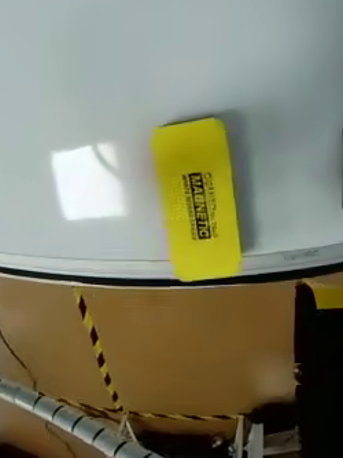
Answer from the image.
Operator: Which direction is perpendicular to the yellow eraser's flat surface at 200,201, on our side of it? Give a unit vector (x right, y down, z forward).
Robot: (-0.16, 0.37, -0.91)
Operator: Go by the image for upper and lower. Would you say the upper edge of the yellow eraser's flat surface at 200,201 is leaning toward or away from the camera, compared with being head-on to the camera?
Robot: Toward.
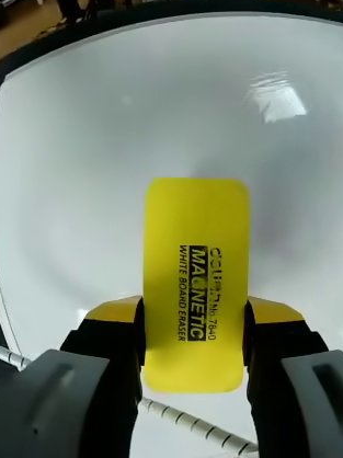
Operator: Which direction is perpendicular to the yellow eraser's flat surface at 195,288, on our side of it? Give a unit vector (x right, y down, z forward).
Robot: (-0.07, -0.08, -0.99)
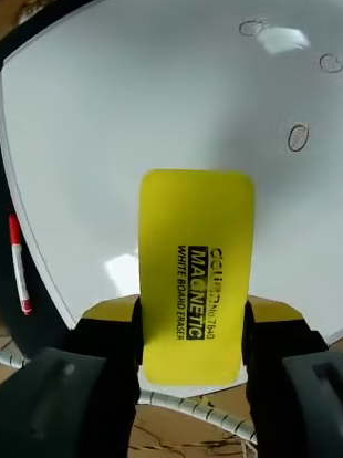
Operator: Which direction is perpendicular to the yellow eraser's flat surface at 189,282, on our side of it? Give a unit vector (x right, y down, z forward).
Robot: (-0.05, 0.04, -1.00)
